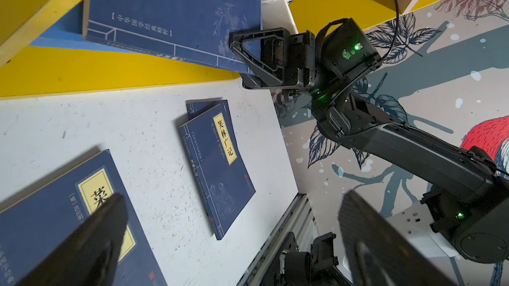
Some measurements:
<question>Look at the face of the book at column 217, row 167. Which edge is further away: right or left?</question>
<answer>The right edge.</answer>
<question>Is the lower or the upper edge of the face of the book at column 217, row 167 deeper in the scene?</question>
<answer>The upper edge.</answer>
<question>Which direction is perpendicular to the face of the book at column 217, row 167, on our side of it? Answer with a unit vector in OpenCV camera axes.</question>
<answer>x=0.85, y=-0.19, z=-0.49</answer>
